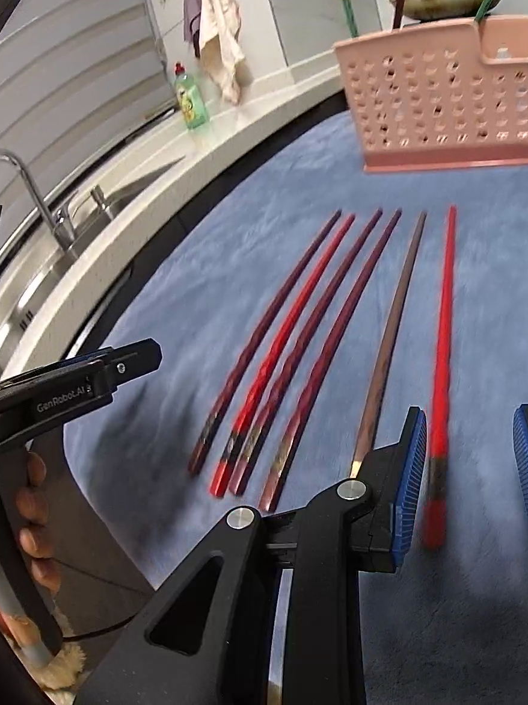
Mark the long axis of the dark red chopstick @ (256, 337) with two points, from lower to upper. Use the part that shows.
(191, 473) and (340, 210)
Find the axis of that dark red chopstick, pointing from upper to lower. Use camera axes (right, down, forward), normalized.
x=-0.46, y=0.81, z=-0.37
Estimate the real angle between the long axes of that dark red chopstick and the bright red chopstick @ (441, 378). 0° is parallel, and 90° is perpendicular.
10 deg
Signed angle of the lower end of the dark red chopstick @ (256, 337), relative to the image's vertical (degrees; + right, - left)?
-29
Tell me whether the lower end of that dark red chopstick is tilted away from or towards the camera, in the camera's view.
towards
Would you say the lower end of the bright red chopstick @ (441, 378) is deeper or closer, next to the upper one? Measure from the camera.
closer
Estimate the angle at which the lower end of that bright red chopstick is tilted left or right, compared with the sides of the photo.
3 deg left
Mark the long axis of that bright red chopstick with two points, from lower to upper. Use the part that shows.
(433, 549) and (453, 205)
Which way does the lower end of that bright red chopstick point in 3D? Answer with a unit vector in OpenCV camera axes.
x=-0.33, y=0.81, z=-0.49
